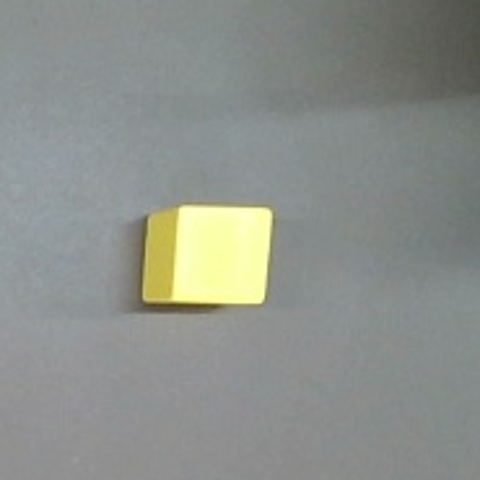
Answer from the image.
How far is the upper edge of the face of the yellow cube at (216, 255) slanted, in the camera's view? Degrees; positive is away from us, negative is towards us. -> 2
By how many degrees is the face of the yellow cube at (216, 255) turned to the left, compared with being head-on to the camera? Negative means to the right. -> -22
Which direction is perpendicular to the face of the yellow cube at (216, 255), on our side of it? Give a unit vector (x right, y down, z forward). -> (0.38, -0.05, -0.92)
